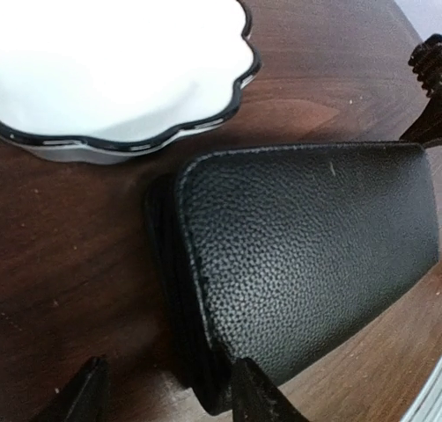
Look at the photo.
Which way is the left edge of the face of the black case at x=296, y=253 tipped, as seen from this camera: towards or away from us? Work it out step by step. Normal (right, down, forward): [0.46, -0.17, -0.87]
Result: towards
